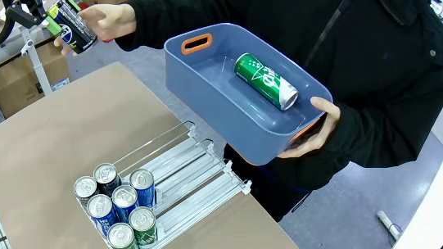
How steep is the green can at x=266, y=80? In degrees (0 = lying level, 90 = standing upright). 3 degrees
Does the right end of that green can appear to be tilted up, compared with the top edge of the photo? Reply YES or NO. NO
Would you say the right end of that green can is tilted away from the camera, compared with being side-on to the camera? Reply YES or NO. NO
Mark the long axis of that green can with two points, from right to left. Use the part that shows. x=293, y=103 and x=237, y=59
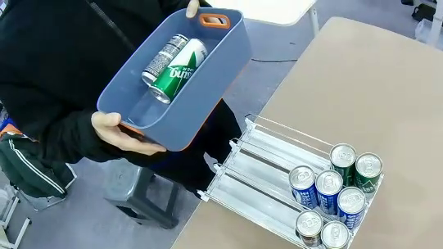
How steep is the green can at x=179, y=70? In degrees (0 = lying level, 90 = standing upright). 0 degrees
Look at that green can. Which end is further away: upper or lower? the upper end
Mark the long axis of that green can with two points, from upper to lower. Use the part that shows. x=202, y=42 and x=157, y=99
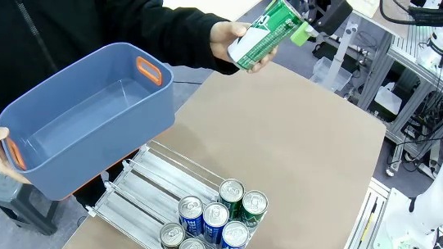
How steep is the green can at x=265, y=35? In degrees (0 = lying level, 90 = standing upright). 50 degrees
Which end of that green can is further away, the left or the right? the left end
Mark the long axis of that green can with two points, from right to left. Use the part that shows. x=295, y=10 and x=234, y=62
